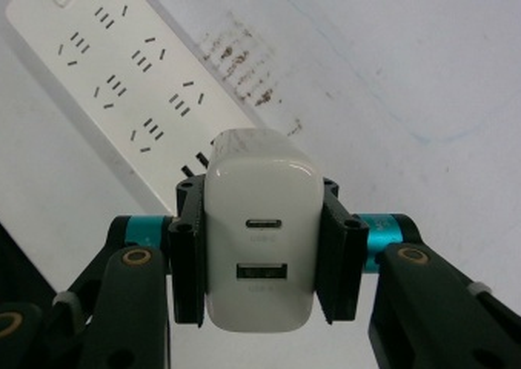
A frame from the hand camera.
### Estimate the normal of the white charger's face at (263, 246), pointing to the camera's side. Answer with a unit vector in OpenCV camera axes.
(0.12, 0.28, -0.95)

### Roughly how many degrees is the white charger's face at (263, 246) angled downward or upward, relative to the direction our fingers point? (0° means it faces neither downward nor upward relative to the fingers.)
2° up

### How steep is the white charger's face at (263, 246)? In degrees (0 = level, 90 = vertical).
15°

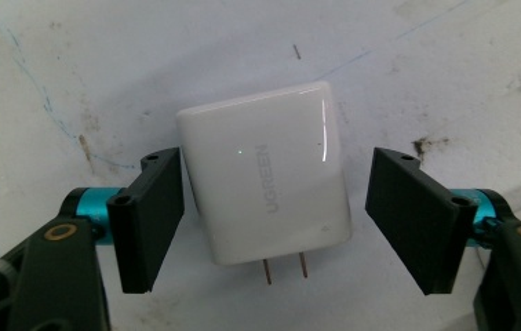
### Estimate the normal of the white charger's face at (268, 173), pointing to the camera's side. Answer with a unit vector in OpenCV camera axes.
(0.03, 0.16, -0.99)

